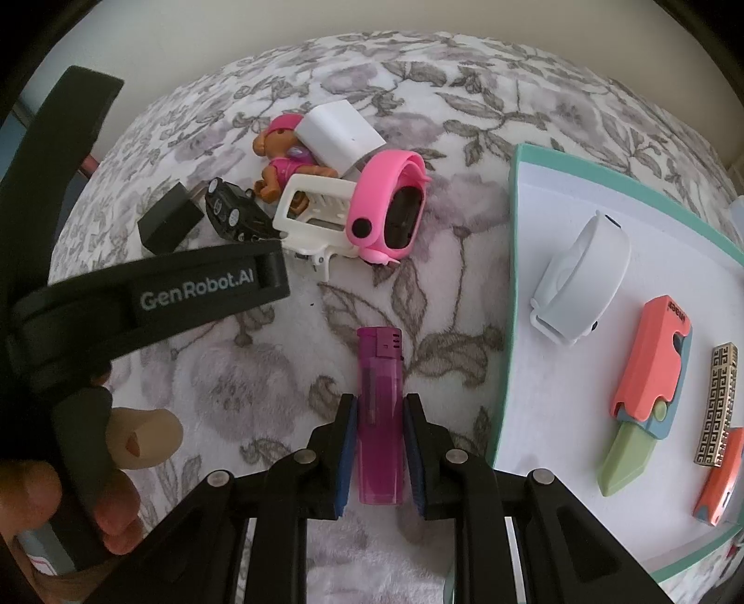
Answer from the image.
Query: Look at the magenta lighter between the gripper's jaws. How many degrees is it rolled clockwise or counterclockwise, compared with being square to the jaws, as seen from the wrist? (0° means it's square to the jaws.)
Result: 0 degrees
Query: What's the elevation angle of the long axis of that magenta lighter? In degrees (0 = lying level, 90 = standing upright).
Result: 2 degrees
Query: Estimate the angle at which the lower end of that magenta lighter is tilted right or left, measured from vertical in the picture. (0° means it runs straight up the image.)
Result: 0 degrees
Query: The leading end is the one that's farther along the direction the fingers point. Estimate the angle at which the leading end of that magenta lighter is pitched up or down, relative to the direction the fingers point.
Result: up by 63 degrees
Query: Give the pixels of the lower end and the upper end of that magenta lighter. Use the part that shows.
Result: [380, 504] and [379, 327]
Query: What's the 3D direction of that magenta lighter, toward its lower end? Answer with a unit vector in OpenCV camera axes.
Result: (0.00, 0.96, -0.30)
